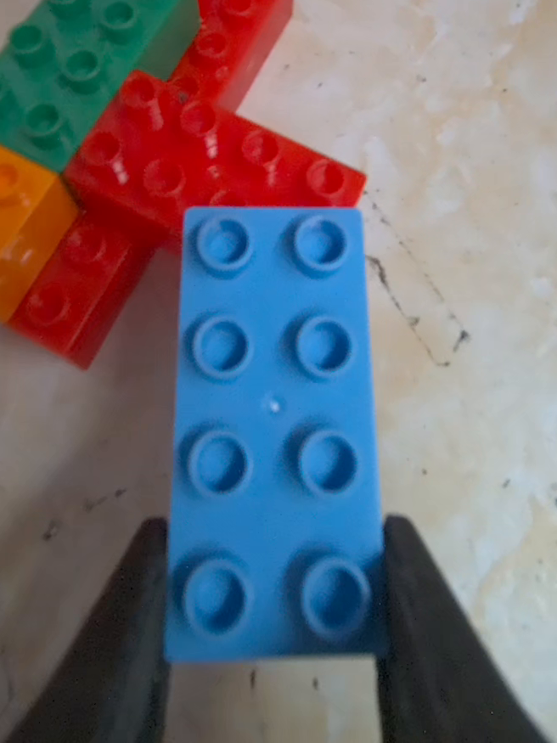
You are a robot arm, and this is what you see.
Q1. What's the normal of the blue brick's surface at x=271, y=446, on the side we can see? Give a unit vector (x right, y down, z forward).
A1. [0.02, -0.12, -0.99]

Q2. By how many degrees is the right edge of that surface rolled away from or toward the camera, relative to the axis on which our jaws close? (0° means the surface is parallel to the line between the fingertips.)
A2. 0 degrees

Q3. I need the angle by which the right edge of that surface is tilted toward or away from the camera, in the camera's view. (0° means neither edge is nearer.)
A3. 0 degrees

